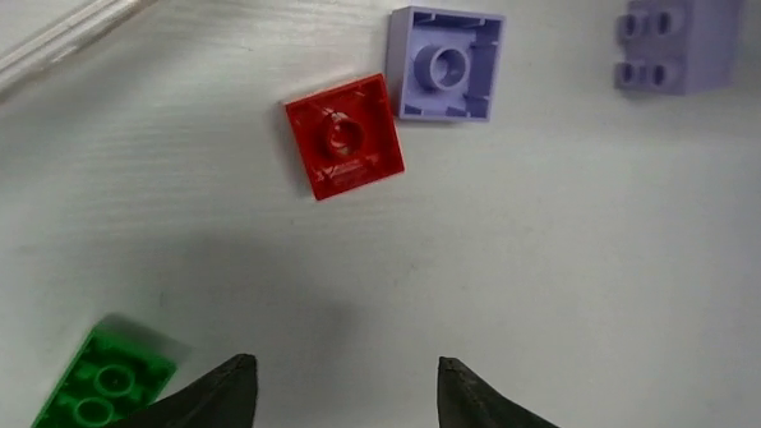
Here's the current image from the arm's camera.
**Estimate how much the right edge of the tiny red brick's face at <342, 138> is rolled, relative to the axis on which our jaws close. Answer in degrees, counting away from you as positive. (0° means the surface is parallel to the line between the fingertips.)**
12

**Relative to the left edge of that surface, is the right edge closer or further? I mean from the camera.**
further

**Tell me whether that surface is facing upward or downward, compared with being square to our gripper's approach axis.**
up

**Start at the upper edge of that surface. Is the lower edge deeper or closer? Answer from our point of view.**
deeper

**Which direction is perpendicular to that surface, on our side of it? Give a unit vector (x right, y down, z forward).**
[0.23, 0.29, -0.93]

